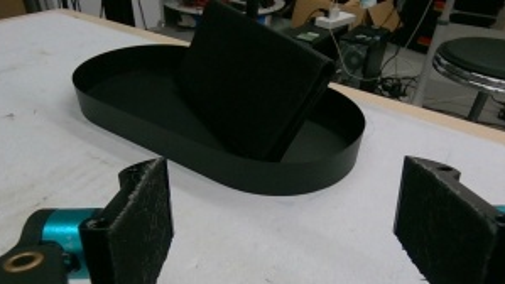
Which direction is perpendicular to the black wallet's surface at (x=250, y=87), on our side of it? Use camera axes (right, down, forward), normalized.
(-0.70, -0.24, -0.67)
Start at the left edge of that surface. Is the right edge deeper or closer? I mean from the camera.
closer
